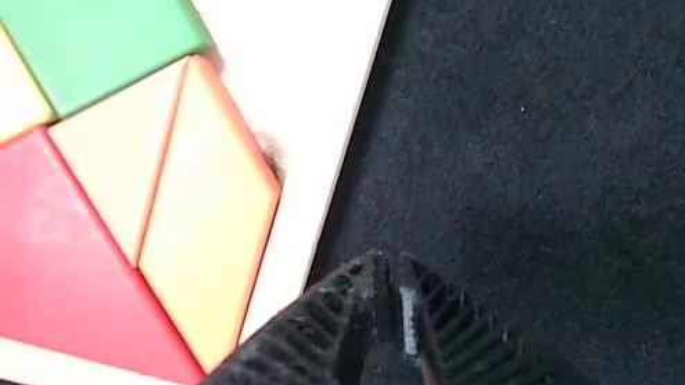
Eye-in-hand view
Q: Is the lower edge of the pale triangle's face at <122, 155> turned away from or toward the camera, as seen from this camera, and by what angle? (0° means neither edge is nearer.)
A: away by 5°
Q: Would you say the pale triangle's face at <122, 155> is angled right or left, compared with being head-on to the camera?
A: left
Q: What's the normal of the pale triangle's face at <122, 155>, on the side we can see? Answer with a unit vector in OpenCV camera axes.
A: x=-0.10, y=0.13, z=-0.99
